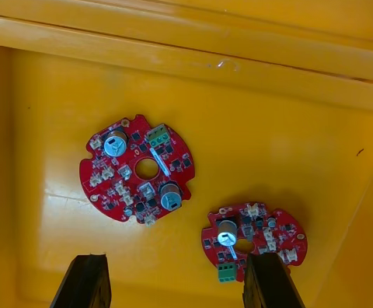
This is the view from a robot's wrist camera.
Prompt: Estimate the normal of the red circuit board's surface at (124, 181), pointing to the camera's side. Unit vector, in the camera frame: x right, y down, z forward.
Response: [0.12, 0.40, -0.91]

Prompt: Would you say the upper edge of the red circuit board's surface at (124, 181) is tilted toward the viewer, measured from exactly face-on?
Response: Yes.

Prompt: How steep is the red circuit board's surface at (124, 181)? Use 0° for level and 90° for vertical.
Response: 8°.

